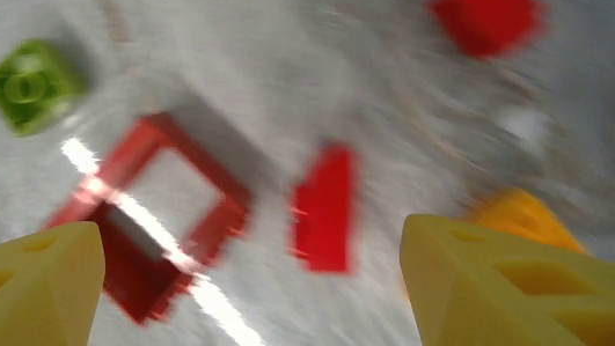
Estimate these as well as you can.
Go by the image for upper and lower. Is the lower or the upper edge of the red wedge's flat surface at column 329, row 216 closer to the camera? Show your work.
Normal (right, down, forward): [0.01, 0.20, -0.98]
Result: upper
